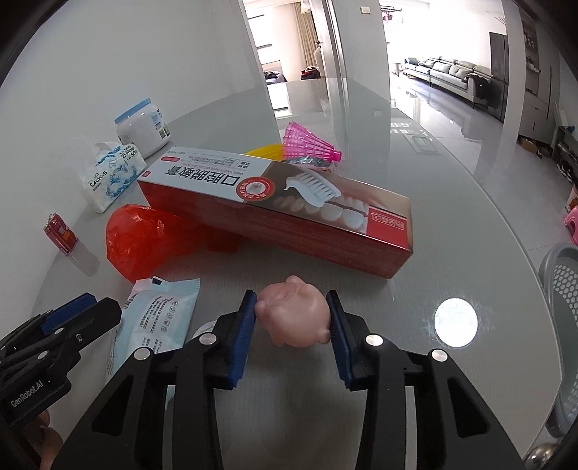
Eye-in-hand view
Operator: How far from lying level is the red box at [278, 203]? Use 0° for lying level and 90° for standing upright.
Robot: 16°
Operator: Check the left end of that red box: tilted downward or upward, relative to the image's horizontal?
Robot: Upward
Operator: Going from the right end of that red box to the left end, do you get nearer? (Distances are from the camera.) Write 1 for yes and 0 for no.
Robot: 0
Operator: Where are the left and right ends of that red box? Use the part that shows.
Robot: [140, 169] and [414, 248]
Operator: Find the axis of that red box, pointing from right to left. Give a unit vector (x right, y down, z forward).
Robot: [-0.94, -0.30, 0.16]
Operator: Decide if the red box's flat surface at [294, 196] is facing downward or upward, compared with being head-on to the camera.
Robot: Upward
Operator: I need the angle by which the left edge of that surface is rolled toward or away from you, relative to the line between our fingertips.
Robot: 2° toward me
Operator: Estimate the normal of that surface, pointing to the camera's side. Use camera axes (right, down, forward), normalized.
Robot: [0.03, -0.59, -0.80]
